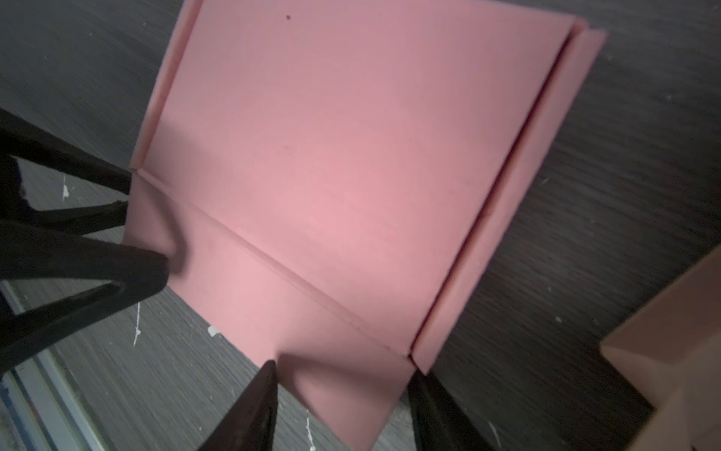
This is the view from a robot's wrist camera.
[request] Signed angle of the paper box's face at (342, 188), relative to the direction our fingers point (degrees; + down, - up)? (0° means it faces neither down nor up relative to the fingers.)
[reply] -29
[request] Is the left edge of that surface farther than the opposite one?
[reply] Yep
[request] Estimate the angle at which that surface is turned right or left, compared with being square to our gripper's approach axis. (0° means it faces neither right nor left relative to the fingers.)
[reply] Left by 23°
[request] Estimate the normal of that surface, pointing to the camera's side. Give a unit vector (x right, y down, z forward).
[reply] (-0.28, -0.04, -0.96)
